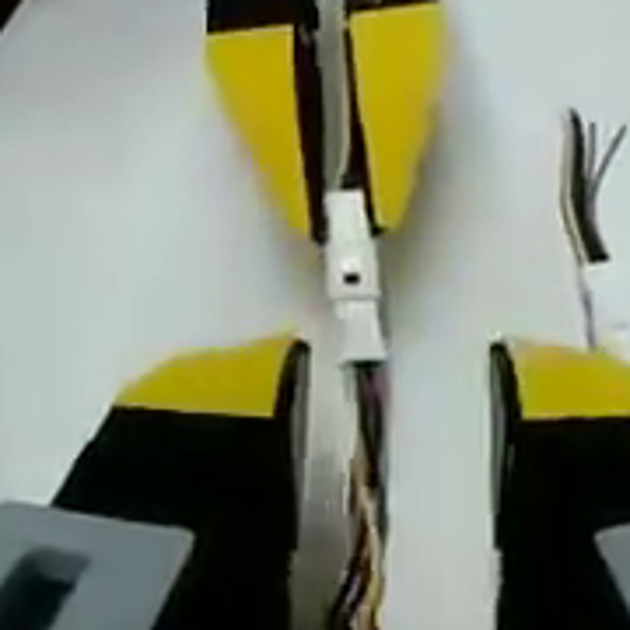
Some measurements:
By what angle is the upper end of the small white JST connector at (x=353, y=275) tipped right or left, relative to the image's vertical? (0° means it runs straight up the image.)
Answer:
7 degrees left.
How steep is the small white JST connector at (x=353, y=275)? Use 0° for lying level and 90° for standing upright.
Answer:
33 degrees.
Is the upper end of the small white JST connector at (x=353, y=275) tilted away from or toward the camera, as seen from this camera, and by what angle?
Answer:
7 degrees away from the camera.
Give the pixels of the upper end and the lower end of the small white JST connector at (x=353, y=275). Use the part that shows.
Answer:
(x=343, y=189) and (x=364, y=360)
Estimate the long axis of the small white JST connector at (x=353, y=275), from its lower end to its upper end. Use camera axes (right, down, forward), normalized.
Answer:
x=-0.10, y=-0.99, z=0.07
